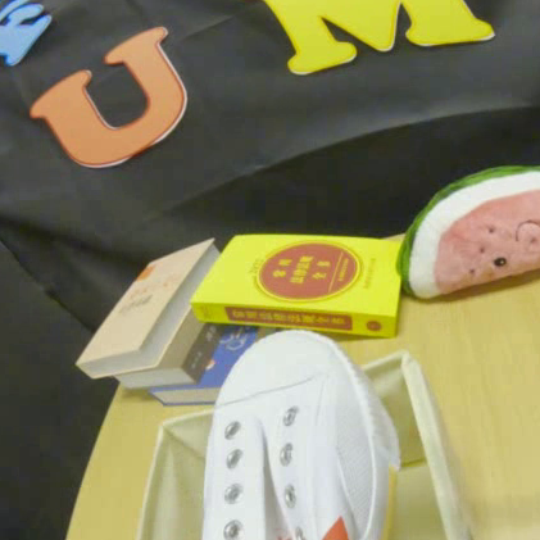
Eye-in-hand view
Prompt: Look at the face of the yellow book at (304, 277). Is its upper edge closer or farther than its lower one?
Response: farther

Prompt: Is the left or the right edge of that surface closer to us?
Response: right

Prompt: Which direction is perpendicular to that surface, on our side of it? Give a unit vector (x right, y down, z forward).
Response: (-0.16, -0.77, -0.62)

